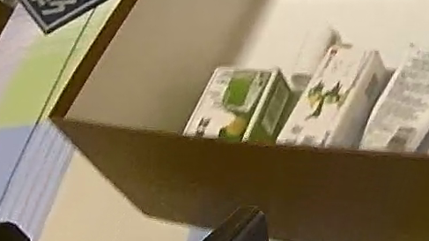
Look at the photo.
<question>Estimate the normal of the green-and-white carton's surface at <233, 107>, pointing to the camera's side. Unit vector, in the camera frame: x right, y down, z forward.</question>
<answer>(-0.43, -0.60, -0.67)</answer>
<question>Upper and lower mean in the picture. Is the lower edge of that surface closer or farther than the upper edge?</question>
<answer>Closer.</answer>
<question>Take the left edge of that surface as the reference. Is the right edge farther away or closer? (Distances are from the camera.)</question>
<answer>Closer.</answer>
